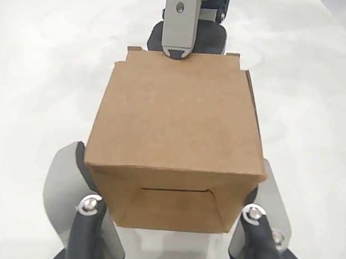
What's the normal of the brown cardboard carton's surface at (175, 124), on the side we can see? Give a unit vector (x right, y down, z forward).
x=0.00, y=-0.69, z=-0.72
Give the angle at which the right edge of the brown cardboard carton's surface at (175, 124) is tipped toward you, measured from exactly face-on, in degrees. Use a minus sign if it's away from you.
-1
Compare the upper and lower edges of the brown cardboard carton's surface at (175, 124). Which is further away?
the upper edge
